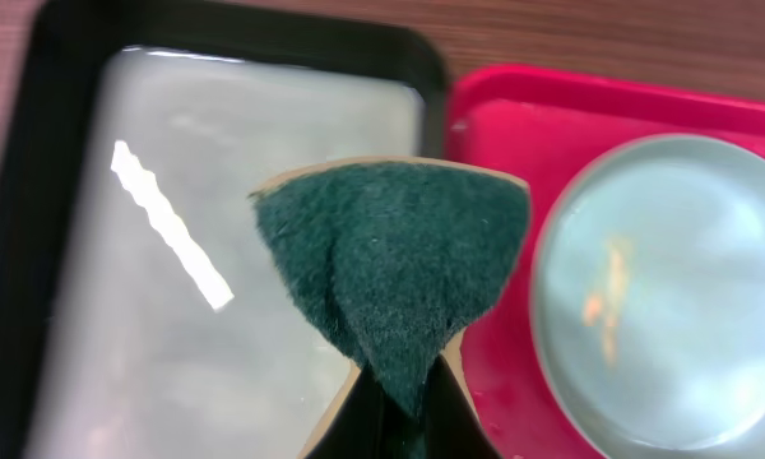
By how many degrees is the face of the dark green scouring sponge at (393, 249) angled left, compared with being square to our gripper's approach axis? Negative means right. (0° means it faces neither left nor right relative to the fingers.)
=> -5
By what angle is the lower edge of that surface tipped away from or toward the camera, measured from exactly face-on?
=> 0°
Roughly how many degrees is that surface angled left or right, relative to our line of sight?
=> 2° right
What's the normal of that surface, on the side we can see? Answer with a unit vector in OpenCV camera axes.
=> [0.01, -0.05, -1.00]
